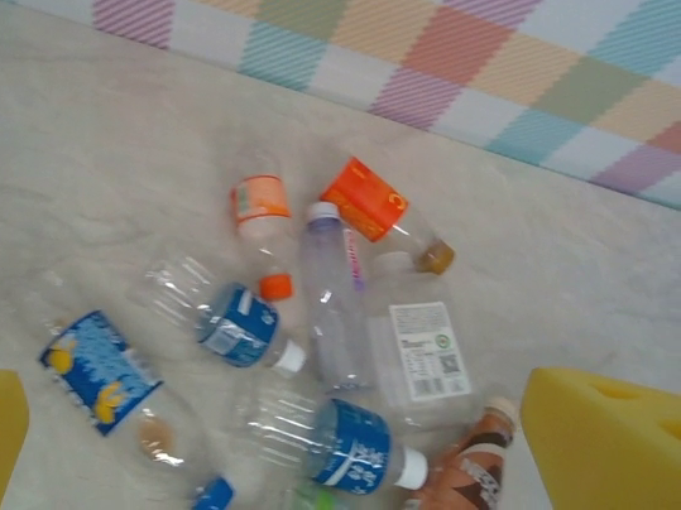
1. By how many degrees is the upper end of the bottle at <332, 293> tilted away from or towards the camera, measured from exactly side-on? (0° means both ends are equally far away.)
12° away
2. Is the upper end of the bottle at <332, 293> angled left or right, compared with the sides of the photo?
left
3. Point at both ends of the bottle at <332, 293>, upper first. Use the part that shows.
<316, 202> and <349, 389>
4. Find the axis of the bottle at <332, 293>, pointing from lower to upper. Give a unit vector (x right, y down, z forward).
x=-0.17, y=-0.95, z=0.27
